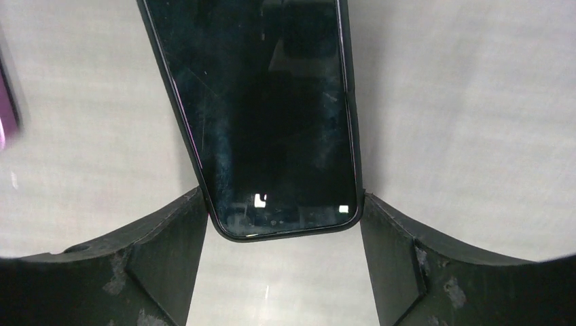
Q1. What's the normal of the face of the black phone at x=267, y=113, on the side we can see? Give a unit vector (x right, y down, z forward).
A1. (-0.03, 0.38, -0.92)

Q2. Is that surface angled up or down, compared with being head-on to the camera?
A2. down

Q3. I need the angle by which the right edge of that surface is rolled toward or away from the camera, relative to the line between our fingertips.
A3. toward the camera by 1 degree

